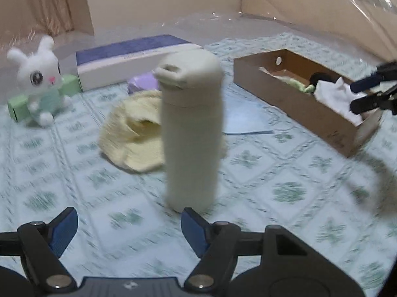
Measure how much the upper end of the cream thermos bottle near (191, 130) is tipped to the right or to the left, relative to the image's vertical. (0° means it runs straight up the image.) Right by 2°.
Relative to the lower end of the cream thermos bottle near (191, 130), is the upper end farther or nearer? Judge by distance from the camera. Nearer.
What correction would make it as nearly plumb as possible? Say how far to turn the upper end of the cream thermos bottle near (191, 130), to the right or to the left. Turn it left by 2°.
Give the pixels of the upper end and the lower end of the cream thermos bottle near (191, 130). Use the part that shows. (191, 49) and (186, 212)
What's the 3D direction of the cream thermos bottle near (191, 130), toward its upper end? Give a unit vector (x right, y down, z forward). [0.06, -0.83, -0.56]
